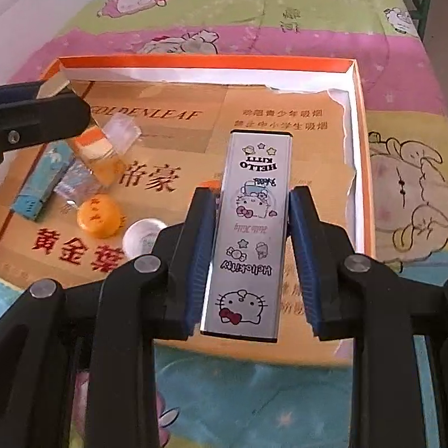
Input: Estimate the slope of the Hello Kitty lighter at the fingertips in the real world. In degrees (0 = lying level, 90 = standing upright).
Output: 11 degrees
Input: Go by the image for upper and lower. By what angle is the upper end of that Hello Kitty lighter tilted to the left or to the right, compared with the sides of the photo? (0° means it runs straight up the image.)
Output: right by 7 degrees
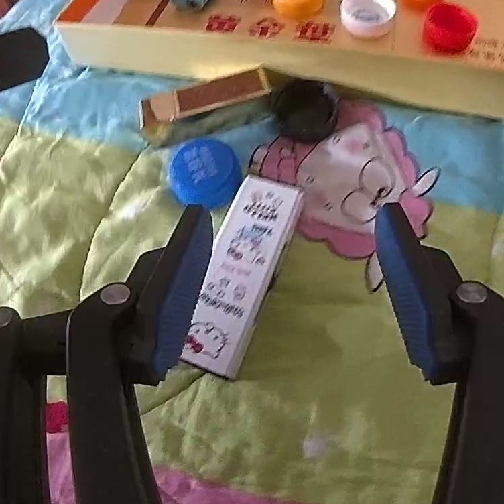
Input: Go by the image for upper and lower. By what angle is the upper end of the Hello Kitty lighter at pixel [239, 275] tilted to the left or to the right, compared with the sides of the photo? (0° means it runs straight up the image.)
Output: right by 19 degrees
